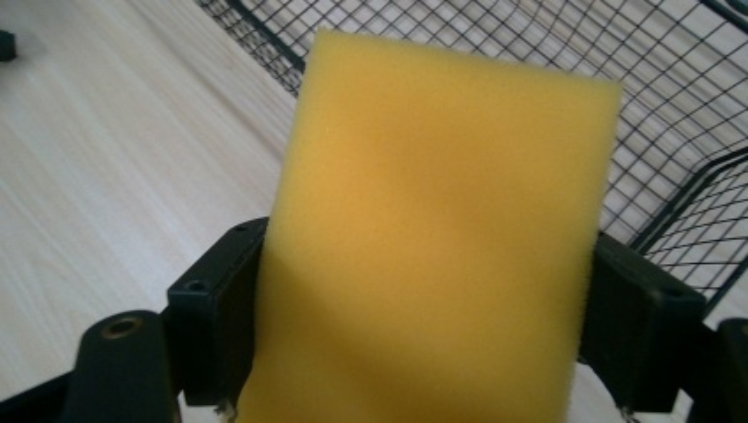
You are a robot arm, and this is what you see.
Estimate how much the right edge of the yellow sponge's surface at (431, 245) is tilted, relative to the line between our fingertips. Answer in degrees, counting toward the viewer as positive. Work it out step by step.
Normal (right, down, forward): (-0.06, 0.00, -1.00)
Line between the fingertips: (1.00, 0.01, 0.01)
Result: 4
